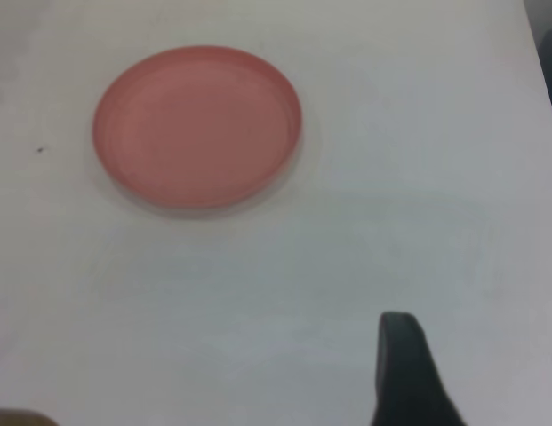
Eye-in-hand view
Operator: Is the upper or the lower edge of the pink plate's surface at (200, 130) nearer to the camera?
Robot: lower
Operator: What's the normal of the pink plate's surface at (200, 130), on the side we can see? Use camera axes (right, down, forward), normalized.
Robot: (0.01, -0.51, -0.86)
